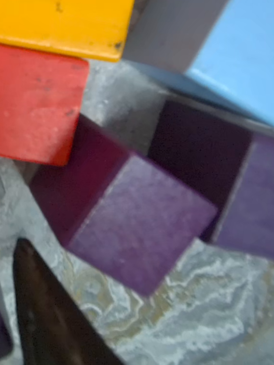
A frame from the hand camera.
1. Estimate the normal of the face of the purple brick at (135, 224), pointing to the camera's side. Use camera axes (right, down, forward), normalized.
x=0.51, y=0.41, z=-0.76
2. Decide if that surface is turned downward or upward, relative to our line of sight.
Downward
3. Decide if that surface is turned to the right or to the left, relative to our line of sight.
To the right
